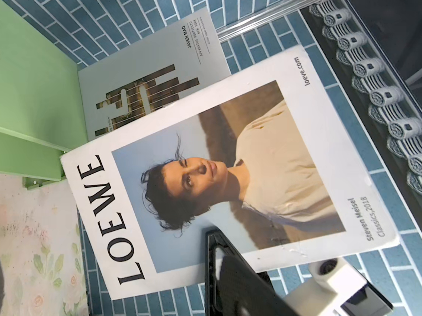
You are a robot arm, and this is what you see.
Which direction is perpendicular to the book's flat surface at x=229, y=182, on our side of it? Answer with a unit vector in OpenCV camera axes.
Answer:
x=0.06, y=0.11, z=-0.99
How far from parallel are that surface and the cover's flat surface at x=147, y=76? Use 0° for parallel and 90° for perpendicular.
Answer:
12 degrees
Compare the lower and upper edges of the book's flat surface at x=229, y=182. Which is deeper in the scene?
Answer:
Lower
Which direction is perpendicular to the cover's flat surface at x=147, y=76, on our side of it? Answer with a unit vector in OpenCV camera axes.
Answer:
x=0.01, y=-0.09, z=-1.00
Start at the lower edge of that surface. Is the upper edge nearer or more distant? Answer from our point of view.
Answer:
More distant
